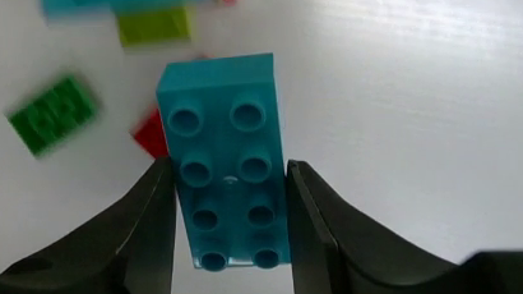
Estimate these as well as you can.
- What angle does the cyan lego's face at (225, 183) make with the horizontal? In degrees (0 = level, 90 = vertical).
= 13°
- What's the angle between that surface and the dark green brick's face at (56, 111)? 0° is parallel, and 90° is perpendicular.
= 13°
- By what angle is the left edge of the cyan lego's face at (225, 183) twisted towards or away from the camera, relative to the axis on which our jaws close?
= 4° away
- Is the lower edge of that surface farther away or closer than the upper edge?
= farther away
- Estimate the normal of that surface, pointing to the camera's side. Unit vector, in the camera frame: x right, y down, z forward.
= [-0.02, 0.48, -0.88]
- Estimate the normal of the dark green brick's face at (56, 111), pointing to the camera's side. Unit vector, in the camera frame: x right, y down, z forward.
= [-0.04, 0.26, -0.97]
